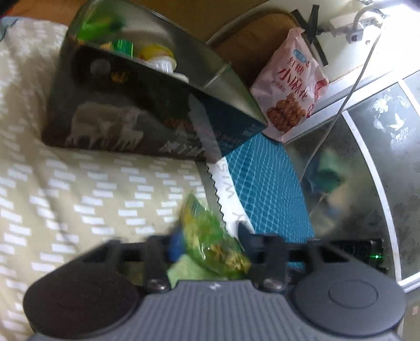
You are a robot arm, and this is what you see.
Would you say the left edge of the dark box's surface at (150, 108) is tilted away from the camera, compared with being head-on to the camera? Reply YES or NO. NO
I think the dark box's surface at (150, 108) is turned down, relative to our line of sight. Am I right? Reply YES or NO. YES
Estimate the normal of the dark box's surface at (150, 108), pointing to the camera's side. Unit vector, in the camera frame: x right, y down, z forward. [0.34, 0.87, -0.36]
